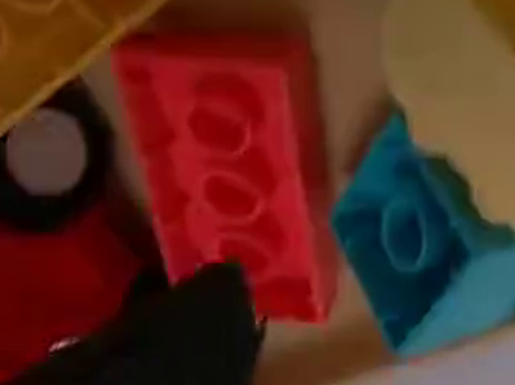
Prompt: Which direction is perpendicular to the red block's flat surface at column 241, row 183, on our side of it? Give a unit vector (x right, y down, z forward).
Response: [-0.34, 0.62, -0.71]

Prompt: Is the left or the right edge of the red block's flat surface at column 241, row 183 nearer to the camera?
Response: right

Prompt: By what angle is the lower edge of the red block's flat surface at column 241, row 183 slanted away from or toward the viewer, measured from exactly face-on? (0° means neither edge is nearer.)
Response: 40 degrees away

